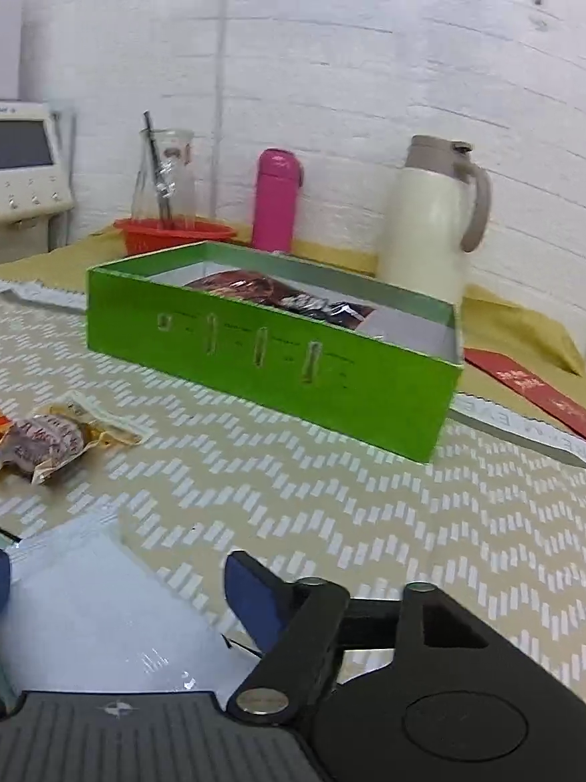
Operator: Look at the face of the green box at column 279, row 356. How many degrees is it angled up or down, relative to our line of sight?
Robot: Down by 19°
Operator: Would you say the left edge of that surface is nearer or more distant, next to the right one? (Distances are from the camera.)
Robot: More distant
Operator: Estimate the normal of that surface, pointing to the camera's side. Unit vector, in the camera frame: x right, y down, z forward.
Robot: x=-0.31, y=0.36, z=-0.88
